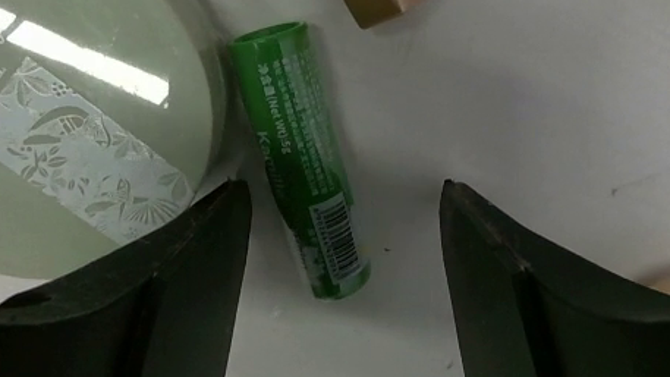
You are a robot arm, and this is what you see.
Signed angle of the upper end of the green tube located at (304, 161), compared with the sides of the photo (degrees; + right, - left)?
-17
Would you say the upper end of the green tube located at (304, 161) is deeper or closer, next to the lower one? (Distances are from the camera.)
closer
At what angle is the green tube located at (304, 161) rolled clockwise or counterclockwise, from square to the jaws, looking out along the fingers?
17° counterclockwise
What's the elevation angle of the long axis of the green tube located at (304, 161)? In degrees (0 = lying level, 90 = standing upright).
1°
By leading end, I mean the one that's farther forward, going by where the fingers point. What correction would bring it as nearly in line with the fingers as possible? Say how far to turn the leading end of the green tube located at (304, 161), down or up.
turn it 57° down
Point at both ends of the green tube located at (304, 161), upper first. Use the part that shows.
(264, 29) and (344, 297)
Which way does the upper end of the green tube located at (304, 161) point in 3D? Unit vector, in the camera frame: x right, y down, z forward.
(-0.26, -0.89, -0.38)
